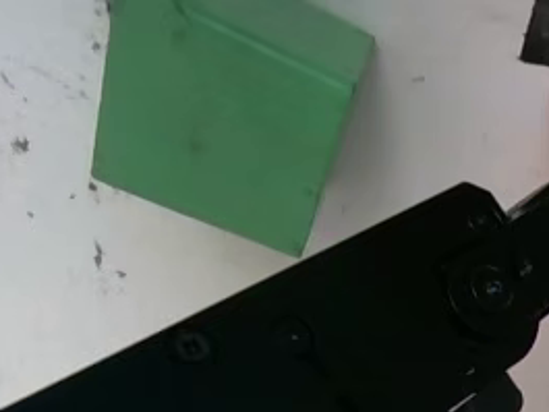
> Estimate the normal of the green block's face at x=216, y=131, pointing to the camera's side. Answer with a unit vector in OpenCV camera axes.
x=-0.20, y=0.40, z=-0.89
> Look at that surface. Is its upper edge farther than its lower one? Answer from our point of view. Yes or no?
no
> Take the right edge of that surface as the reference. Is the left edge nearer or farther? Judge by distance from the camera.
farther
